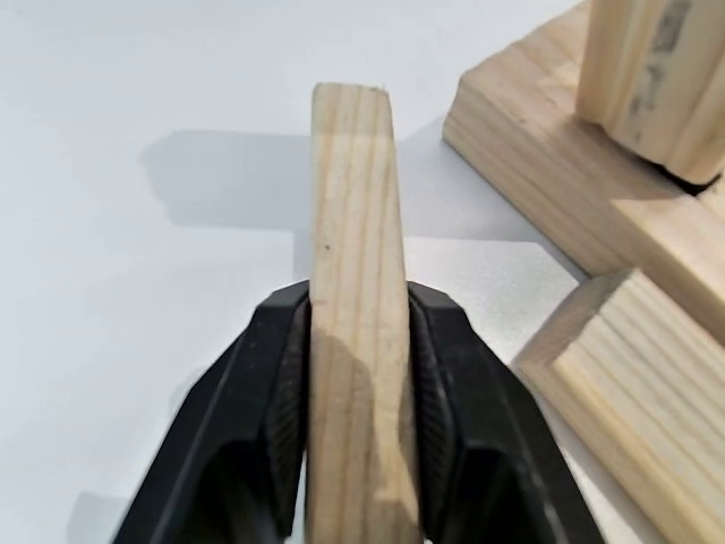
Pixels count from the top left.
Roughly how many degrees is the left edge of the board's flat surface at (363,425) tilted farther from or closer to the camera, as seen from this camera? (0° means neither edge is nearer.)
0°
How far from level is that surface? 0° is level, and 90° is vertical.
3°
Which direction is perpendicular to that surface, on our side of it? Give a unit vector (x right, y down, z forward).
x=0.00, y=-0.35, z=-0.93
